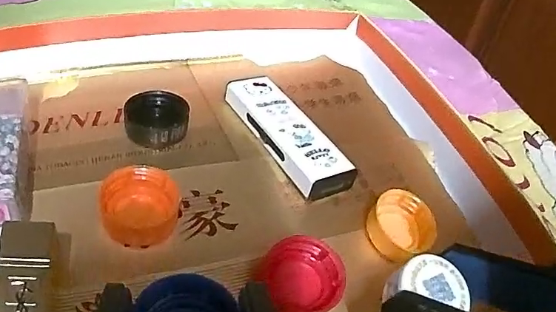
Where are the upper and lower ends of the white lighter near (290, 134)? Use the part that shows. (237, 74) and (341, 195)
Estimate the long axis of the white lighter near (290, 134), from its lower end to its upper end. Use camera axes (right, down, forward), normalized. (-0.51, -0.64, 0.57)
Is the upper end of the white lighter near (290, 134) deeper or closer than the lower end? Deeper.
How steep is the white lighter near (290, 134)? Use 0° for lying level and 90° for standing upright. 1 degree.
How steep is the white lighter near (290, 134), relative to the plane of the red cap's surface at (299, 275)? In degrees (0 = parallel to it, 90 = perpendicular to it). 25 degrees.
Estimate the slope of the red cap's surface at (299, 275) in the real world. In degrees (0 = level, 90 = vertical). 25 degrees.
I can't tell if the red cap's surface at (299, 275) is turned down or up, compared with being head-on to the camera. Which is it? Up.
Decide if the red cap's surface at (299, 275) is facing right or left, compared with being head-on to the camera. Right.
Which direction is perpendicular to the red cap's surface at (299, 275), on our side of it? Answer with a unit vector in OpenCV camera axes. (0.32, -0.38, -0.87)
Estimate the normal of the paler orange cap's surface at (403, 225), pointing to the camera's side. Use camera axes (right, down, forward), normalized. (0.25, -0.52, -0.81)
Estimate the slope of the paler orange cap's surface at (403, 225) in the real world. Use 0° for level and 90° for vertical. 15 degrees.
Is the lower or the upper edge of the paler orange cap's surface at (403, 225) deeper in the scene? Upper.
